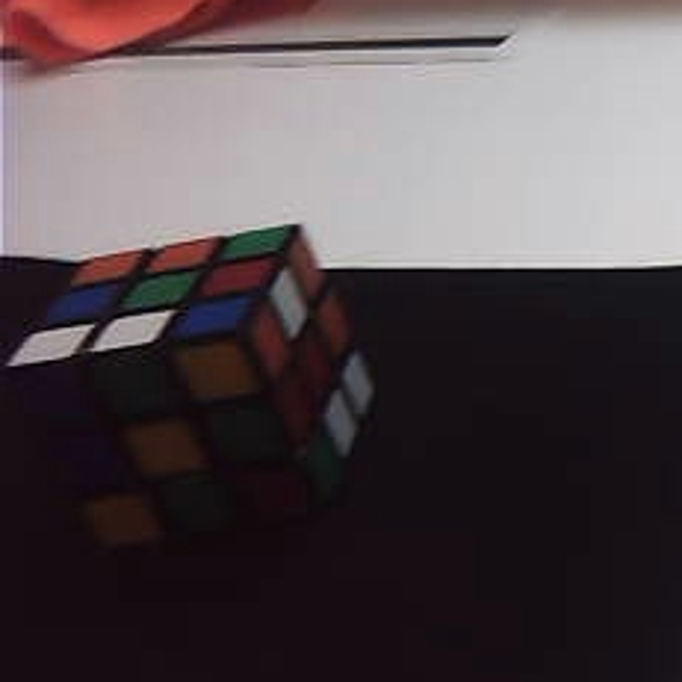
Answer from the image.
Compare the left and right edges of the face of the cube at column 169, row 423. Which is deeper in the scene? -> the left edge
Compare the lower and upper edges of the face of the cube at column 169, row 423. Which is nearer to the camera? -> the upper edge
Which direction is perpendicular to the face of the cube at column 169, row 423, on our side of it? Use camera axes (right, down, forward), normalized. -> [-0.20, 0.52, -0.83]
